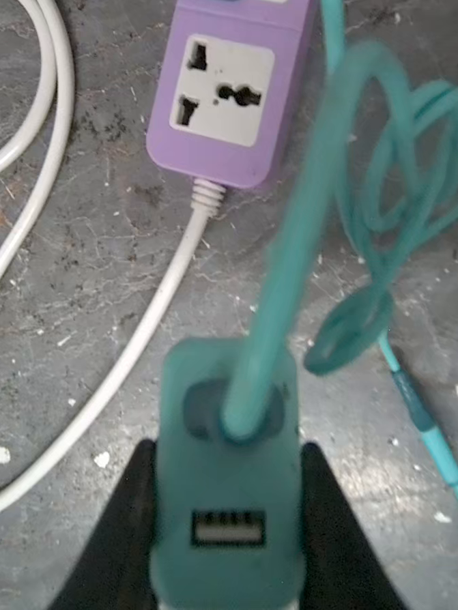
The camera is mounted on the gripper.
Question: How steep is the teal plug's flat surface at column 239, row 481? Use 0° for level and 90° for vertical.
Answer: 19°

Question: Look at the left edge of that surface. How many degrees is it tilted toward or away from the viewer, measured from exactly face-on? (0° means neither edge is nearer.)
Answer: Toward by 2°

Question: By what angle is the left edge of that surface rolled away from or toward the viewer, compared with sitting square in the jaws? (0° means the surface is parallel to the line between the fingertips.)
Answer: 0°

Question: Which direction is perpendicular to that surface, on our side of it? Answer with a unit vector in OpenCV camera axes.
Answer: [0.01, -0.07, -1.00]

